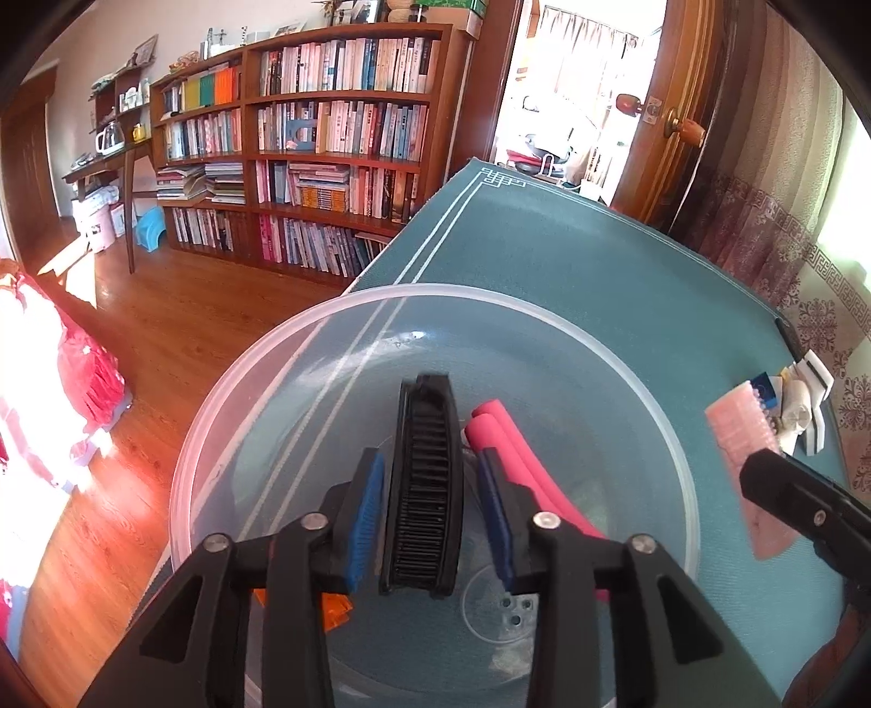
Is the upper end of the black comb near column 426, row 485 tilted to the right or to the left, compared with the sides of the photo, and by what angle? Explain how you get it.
Ends: upper column 433, row 374; lower column 419, row 596
Result: 3 deg to the right

